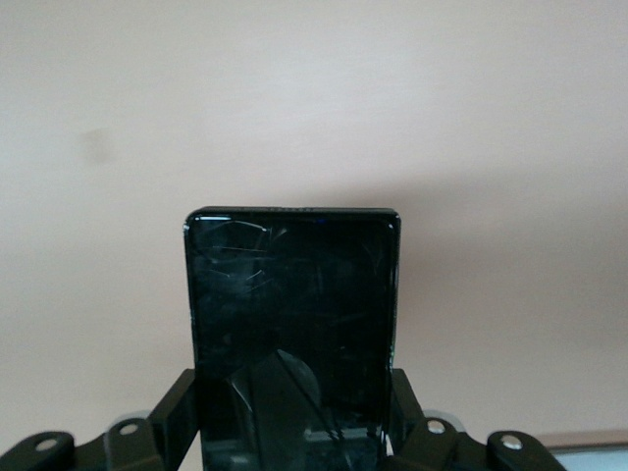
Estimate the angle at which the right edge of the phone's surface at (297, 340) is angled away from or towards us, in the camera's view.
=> towards by 4°
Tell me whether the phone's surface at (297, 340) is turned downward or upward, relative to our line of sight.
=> down
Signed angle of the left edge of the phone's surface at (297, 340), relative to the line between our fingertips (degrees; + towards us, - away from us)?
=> -1
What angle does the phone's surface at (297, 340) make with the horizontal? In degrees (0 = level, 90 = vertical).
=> 4°
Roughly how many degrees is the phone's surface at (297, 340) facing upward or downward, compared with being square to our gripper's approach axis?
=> down by 7°
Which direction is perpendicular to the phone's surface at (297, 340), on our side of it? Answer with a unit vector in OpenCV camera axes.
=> [-0.03, 0.20, -0.98]
